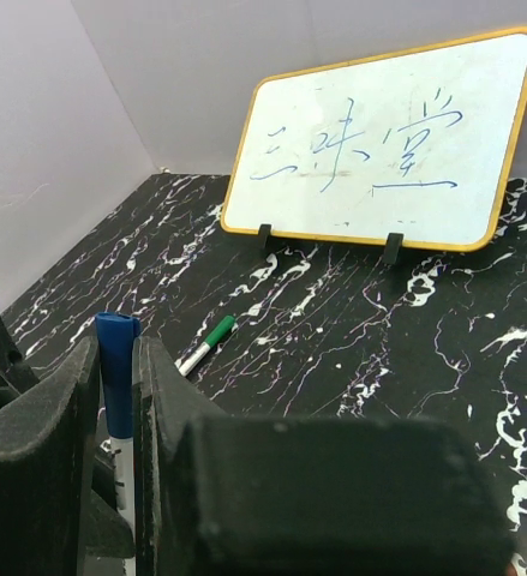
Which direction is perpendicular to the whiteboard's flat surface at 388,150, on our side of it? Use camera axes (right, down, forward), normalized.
[-0.49, -0.24, -0.84]
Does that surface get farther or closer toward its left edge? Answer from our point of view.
farther
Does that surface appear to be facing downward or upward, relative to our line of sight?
upward
